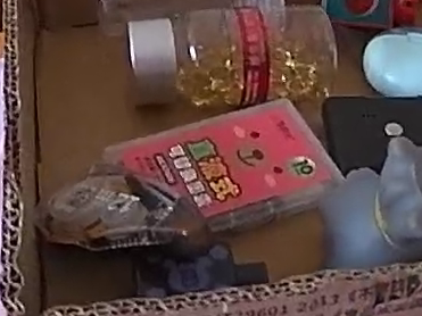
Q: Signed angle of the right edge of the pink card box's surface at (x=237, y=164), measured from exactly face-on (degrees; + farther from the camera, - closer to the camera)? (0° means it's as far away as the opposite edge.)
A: 7
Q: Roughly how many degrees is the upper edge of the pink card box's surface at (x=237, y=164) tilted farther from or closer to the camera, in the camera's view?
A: 42 deg farther from the camera
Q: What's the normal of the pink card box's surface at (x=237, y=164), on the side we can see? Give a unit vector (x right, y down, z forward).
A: [0.07, -0.67, -0.74]
